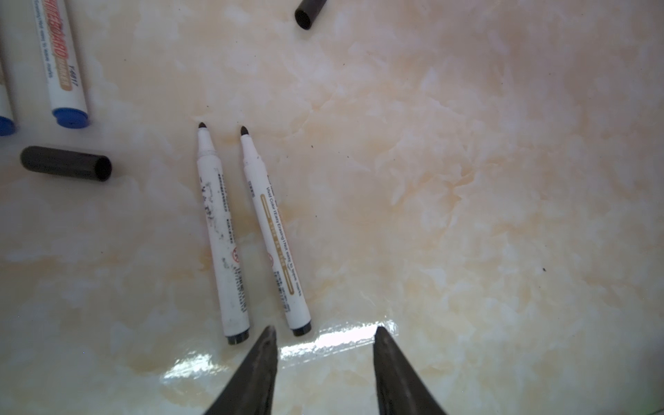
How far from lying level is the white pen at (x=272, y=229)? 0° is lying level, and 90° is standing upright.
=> 0 degrees.
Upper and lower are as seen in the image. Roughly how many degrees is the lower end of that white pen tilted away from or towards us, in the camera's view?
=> 2 degrees towards.
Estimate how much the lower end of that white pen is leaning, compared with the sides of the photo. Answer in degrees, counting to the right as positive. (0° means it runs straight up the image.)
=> 16
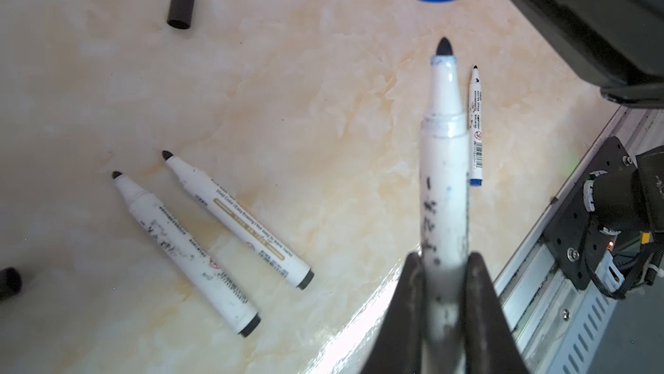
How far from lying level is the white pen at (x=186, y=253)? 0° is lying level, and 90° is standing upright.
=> 1 degree.
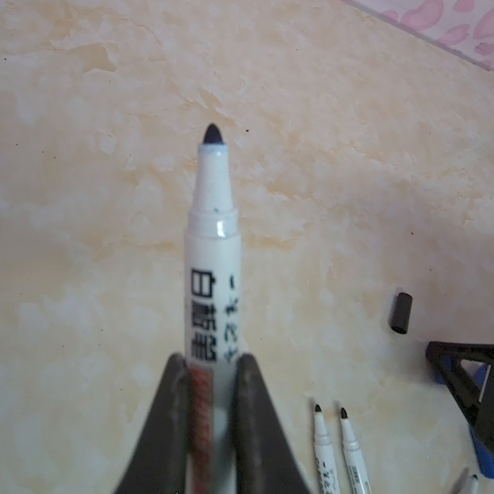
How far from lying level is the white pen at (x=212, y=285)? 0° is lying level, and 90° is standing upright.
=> 24 degrees.
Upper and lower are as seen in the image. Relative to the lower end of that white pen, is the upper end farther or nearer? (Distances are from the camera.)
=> Nearer.
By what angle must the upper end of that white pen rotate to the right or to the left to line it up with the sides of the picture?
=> 0 degrees.
